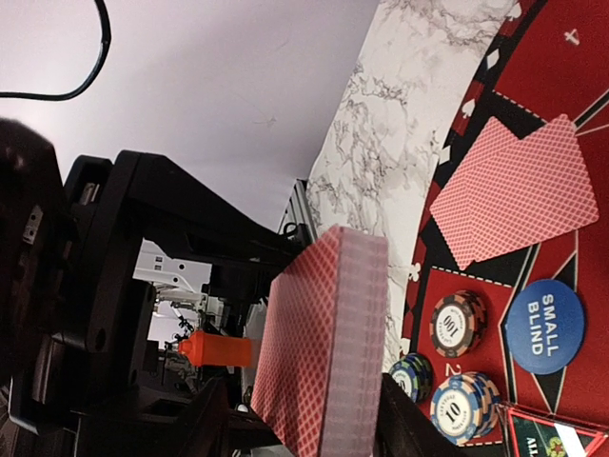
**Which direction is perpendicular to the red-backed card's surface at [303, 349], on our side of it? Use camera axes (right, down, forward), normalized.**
(-0.93, -0.23, -0.28)

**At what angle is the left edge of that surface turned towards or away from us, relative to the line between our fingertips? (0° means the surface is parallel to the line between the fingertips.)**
69° away from us

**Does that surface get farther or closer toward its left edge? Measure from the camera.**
Farther

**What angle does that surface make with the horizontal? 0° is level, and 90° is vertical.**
3°

